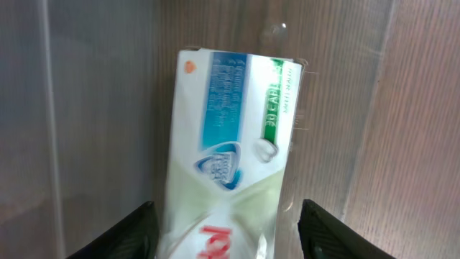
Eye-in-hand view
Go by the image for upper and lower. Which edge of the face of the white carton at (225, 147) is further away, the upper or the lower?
the lower edge
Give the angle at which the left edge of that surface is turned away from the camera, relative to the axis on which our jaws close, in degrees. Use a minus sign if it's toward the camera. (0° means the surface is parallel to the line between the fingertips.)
2
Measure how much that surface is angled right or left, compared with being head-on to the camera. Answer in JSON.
{"direction": "left", "degrees": 3}
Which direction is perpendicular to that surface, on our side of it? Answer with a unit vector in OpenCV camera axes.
[-0.03, 0.19, -0.98]
